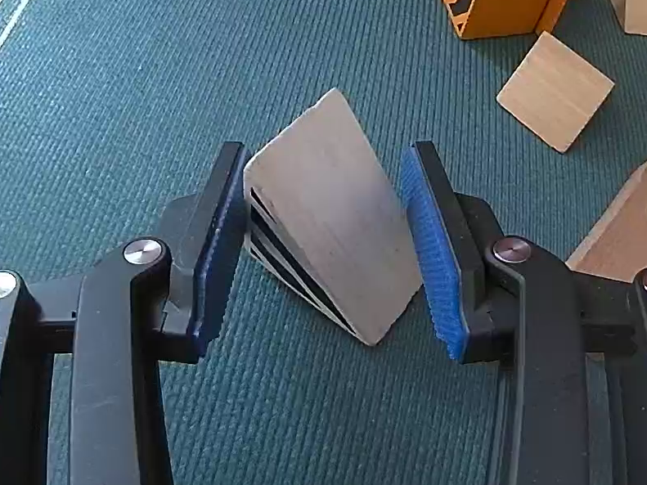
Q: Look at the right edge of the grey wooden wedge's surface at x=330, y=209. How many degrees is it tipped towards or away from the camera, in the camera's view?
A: away by 40°
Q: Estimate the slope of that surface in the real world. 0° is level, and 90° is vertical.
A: 49°
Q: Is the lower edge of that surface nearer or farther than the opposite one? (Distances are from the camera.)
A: farther
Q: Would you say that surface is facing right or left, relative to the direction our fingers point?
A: right
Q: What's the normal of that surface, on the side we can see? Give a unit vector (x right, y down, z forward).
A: x=0.62, y=0.23, z=-0.75
